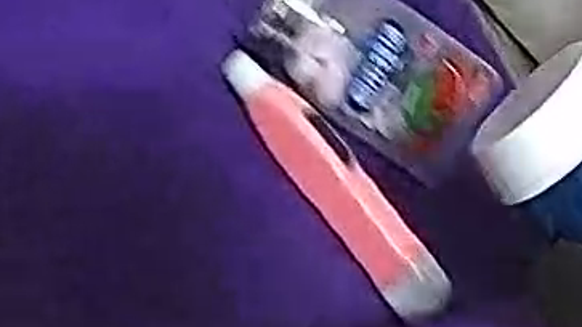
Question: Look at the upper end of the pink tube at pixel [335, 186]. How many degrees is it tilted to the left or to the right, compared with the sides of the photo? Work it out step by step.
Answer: Ends: upper [228, 58]; lower [434, 318]
Result: 38 deg to the left.

